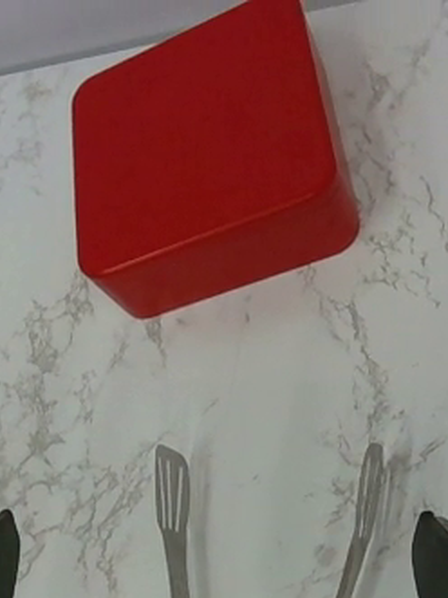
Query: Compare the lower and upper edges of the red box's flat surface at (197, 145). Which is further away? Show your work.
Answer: Normal (right, down, forward): x=-0.40, y=-0.45, z=-0.80
Result: The upper edge.
